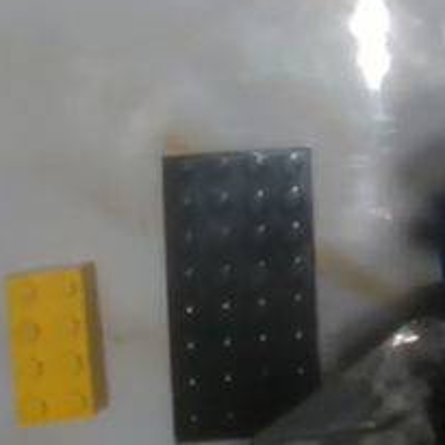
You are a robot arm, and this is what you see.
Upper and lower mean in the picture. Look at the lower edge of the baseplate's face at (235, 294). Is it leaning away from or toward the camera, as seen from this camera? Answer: away
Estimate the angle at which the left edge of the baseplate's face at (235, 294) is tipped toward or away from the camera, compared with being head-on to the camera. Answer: 8° away
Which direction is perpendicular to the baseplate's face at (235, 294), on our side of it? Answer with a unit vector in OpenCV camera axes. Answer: [-0.14, 0.12, -0.98]
